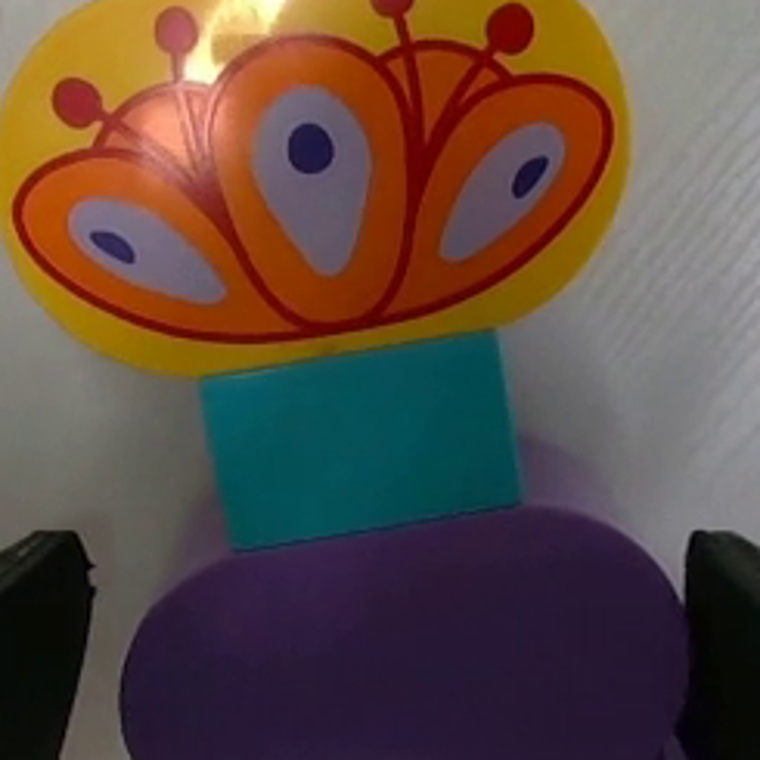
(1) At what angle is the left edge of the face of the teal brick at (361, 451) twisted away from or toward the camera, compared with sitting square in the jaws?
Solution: toward the camera by 2 deg
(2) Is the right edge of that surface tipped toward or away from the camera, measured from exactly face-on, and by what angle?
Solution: toward the camera by 1 deg
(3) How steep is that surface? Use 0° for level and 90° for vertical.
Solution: 10 deg
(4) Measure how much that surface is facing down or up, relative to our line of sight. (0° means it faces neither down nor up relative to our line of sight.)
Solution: down by 13 deg
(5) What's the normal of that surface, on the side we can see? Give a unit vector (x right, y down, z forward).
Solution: (-0.01, 0.16, -0.99)
